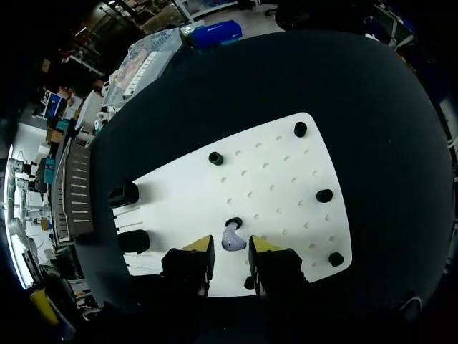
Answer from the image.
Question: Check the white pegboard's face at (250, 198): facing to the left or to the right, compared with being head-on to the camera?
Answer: left

